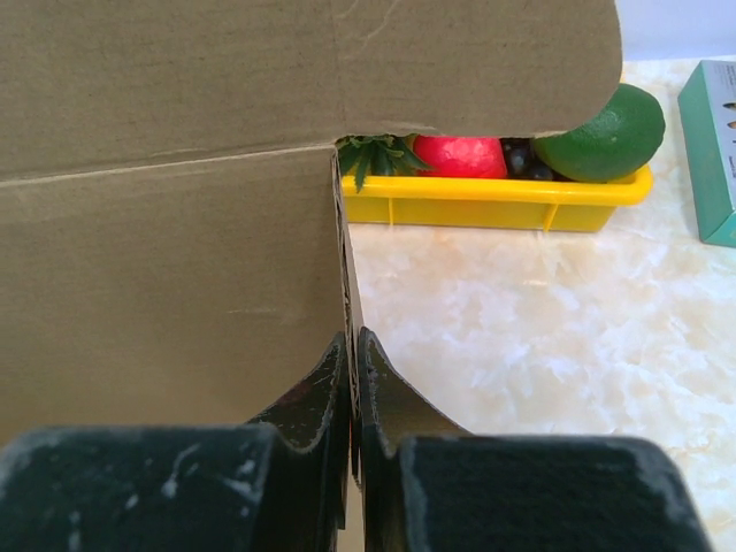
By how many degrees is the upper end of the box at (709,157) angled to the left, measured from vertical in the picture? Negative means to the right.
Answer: 8
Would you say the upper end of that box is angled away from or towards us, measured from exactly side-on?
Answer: away
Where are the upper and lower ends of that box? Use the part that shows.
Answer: (696,63) and (722,247)
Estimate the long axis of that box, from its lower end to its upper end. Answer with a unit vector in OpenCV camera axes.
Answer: (0.25, -0.85, 0.46)
